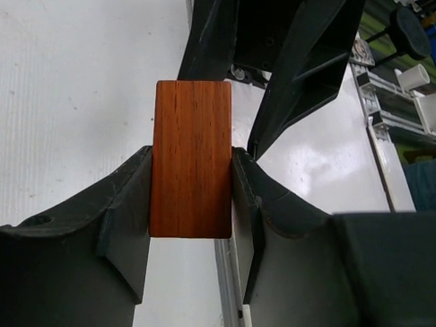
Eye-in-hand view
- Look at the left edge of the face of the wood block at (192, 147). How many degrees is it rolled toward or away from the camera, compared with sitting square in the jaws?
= 1° away
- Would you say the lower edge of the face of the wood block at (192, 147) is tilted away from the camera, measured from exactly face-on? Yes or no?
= No
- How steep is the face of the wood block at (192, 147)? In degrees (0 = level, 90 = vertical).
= 42°
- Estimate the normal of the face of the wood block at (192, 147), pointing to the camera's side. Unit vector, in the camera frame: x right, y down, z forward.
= [0.00, -0.18, -0.98]
